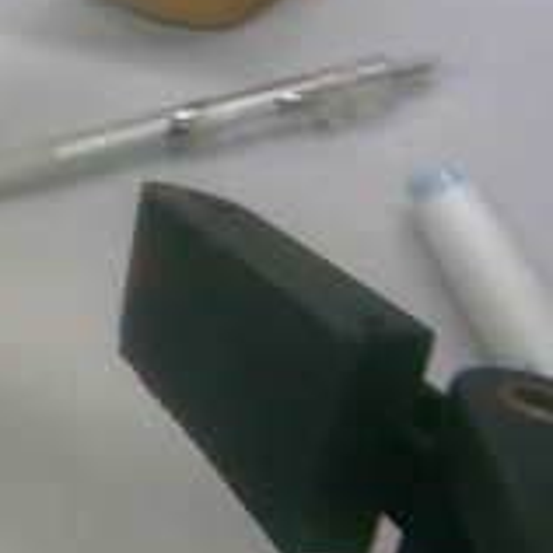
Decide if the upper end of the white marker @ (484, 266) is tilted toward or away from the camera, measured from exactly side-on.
Away
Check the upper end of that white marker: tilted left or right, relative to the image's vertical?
Left
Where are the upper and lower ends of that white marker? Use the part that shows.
(431, 170) and (544, 373)
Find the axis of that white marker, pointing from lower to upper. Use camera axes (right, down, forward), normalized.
[-0.19, -0.80, 0.56]
